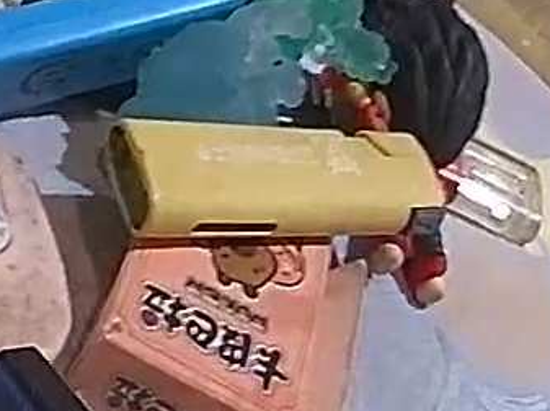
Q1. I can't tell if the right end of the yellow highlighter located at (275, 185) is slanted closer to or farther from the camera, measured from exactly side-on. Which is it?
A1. farther

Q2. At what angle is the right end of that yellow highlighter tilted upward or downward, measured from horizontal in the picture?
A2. 1 degree down

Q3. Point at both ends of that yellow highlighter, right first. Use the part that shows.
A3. (444, 188) and (103, 180)

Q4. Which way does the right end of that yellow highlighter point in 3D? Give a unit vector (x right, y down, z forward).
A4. [0.78, 0.02, 0.63]

